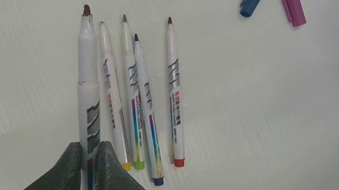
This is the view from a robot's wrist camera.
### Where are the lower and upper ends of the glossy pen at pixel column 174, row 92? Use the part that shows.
column 179, row 166 and column 169, row 17

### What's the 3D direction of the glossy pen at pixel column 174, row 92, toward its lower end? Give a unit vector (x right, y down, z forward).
x=0.07, y=1.00, z=-0.01

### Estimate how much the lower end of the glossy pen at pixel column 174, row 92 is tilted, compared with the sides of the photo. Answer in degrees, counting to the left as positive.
-4

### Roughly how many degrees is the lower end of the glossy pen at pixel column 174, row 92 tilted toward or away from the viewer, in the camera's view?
1 degree toward

